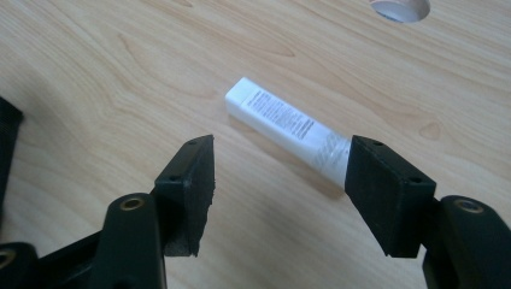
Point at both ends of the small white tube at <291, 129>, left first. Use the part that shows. <230, 88> and <356, 172>
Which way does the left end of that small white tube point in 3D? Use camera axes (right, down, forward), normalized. (-0.76, -0.56, 0.32)
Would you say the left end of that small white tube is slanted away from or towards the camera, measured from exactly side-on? away
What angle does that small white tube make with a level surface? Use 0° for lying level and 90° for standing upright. 3 degrees
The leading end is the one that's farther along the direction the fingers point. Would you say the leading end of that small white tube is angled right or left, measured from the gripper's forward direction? left
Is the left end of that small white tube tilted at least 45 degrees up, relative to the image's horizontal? no
